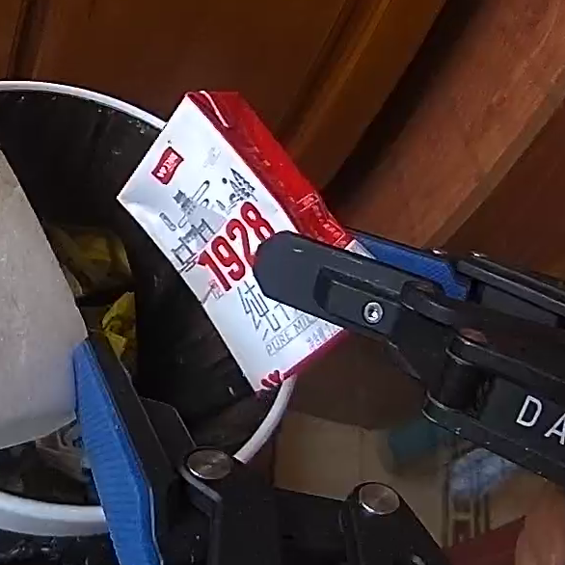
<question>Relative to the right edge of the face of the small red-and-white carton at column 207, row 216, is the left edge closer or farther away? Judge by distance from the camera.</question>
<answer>Farther away</answer>
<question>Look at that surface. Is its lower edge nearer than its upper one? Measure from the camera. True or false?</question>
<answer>False</answer>
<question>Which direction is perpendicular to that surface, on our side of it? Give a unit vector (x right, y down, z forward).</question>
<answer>(-0.48, 0.35, -0.80)</answer>
